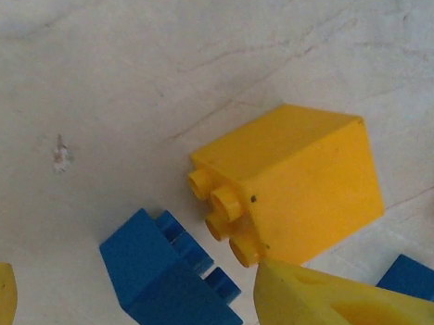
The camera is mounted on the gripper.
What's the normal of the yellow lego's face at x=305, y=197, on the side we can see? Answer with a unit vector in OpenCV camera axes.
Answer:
x=0.44, y=0.24, z=-0.87
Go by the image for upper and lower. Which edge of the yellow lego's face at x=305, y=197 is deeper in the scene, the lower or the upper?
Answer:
Lower
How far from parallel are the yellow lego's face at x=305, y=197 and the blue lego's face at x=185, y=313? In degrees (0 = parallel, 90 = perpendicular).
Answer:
1°
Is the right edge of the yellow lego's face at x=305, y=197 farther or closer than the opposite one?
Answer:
Farther
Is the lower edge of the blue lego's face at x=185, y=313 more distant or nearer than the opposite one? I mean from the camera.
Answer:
More distant
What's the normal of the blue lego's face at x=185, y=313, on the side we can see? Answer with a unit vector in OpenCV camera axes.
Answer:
x=0.46, y=0.24, z=-0.85
